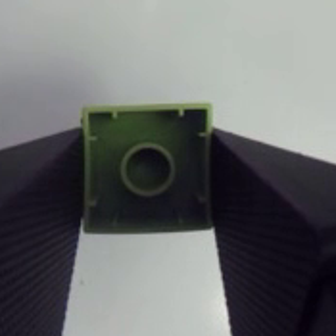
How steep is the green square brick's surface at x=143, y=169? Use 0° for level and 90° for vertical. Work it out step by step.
Normal (right, down, forward): x=0.05, y=0.21, z=-0.98
Up: x=0.11, y=0.01, z=-0.99
Result: 12°
